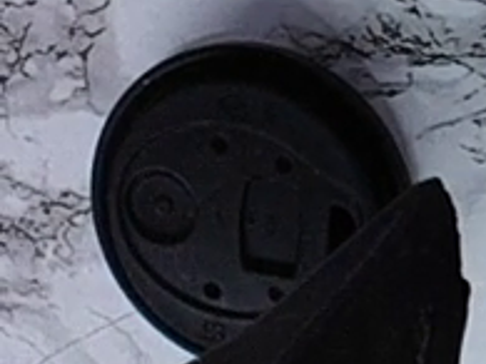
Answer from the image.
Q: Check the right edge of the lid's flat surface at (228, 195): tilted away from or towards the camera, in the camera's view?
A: towards
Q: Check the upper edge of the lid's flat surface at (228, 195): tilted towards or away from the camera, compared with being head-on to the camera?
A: towards
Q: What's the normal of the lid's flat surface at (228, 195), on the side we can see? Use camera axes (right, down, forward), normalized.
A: (-0.26, 0.18, -0.95)
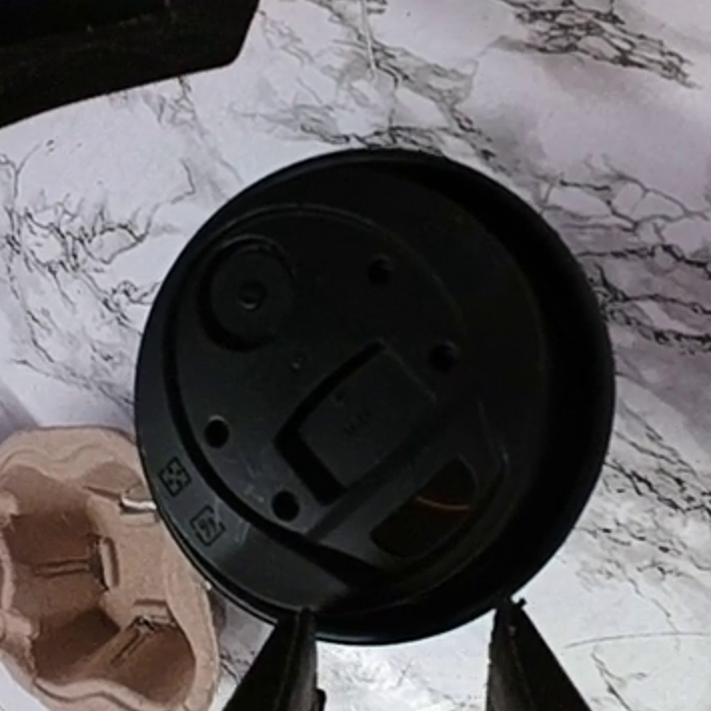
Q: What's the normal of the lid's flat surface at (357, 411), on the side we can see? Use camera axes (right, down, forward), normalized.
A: (-0.32, -0.12, -0.94)
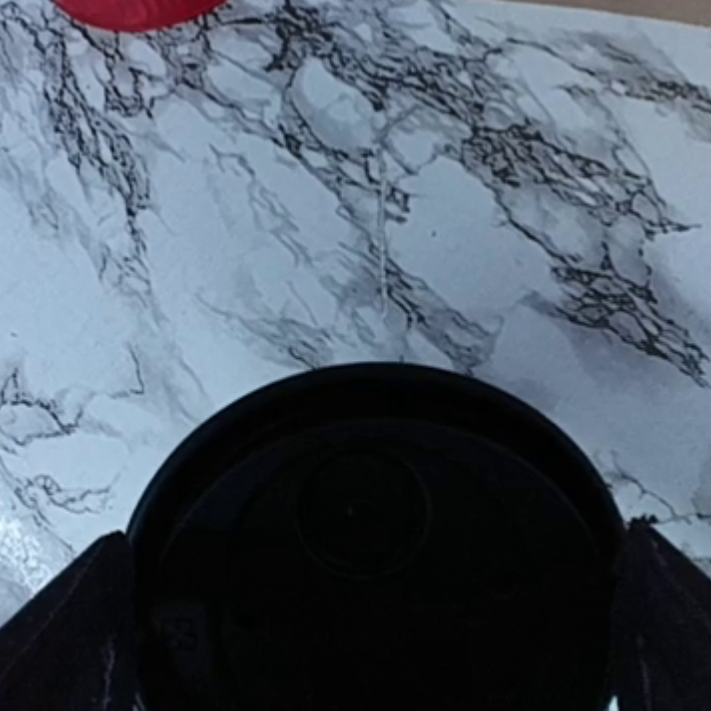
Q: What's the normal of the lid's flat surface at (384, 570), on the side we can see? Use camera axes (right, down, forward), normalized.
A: (-0.01, -0.11, -0.99)
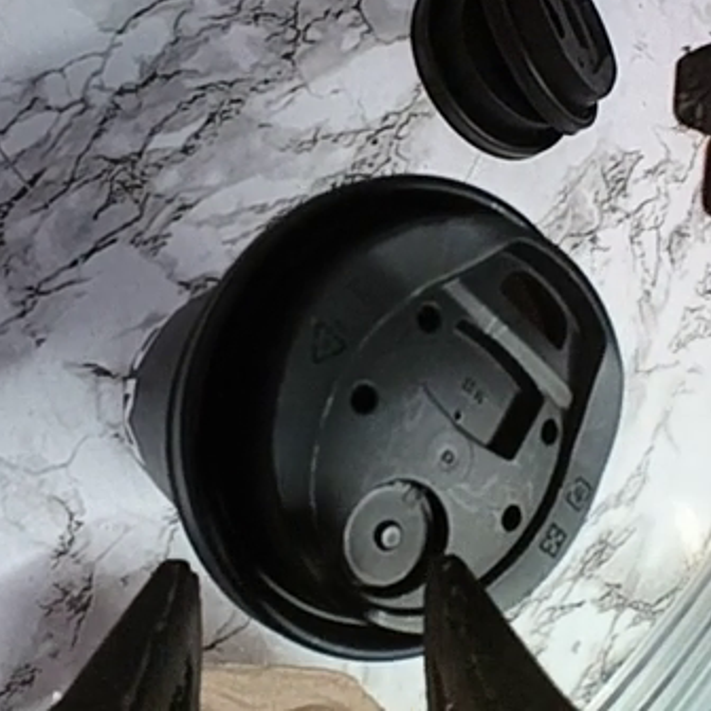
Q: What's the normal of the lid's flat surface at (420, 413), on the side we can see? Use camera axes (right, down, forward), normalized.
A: (0.46, 0.04, -0.89)
